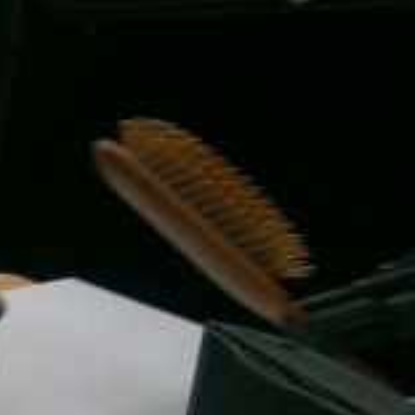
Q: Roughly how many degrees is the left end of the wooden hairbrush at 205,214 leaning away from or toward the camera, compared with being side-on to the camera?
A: Toward by 13°.
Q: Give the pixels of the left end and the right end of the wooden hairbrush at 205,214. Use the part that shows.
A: 113,126 and 306,312
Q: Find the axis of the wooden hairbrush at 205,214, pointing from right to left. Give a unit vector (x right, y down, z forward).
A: (-0.66, -0.72, -0.21)
